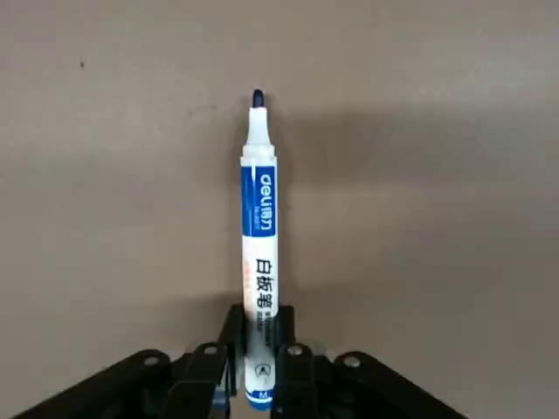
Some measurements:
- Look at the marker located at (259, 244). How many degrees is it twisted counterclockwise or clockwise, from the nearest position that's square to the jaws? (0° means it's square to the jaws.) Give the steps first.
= Ends: upper (256, 90); lower (263, 409)
Axis, lower to upper (right, down, forward): (-0.01, -1.00, -0.10)
Fingers: (0.02, -0.11, 0.99)
Result: 0°
